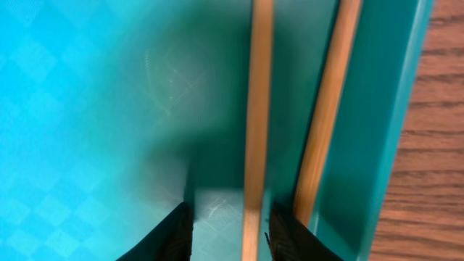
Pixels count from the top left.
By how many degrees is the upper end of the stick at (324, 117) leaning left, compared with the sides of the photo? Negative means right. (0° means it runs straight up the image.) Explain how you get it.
Ends: upper (351, 0); lower (299, 223)
Result: -13
